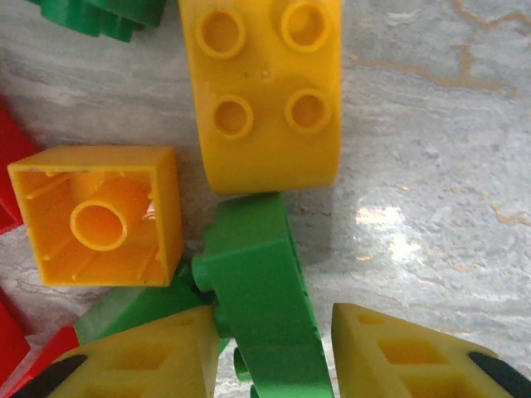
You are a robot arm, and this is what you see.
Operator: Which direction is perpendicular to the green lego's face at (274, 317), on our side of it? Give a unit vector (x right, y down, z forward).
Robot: (-0.02, 0.41, -0.91)
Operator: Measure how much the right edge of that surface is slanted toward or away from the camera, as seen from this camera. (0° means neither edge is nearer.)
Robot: 0°
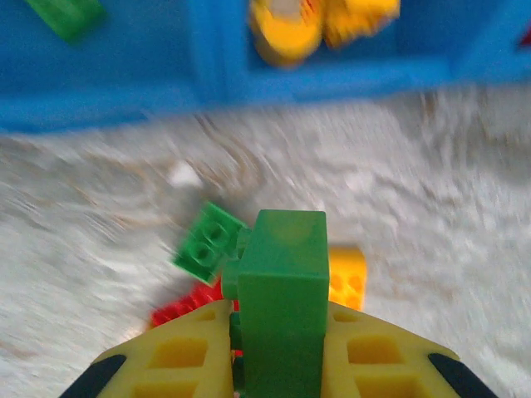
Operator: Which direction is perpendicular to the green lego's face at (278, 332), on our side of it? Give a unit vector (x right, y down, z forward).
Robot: (-0.13, 0.34, -0.93)
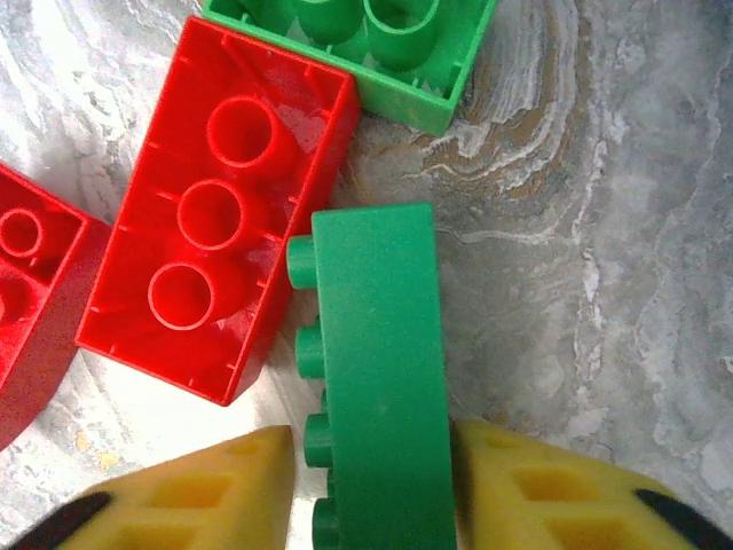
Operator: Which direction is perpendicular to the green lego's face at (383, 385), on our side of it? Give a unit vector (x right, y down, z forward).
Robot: (-0.04, 0.05, -1.00)
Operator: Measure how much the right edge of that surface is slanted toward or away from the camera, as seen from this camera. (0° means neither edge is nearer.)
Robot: 0°
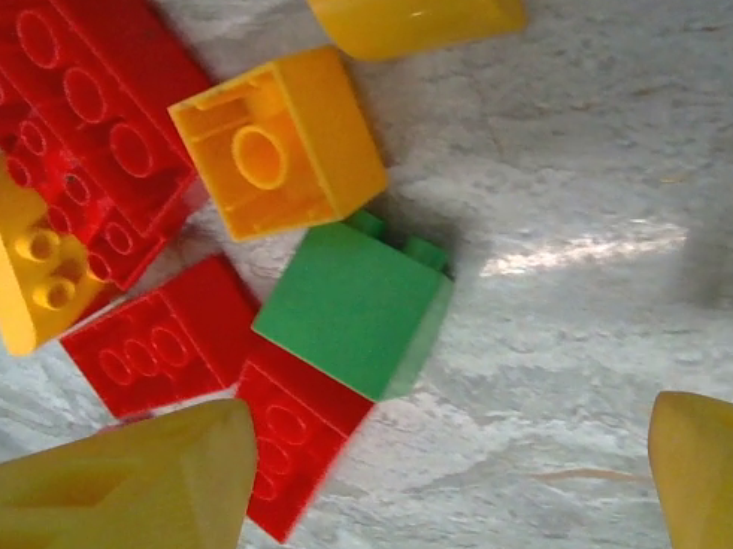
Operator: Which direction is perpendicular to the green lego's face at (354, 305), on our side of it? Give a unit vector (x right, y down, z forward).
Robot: (-0.32, 0.11, -0.94)
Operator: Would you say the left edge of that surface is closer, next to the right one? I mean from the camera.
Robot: no
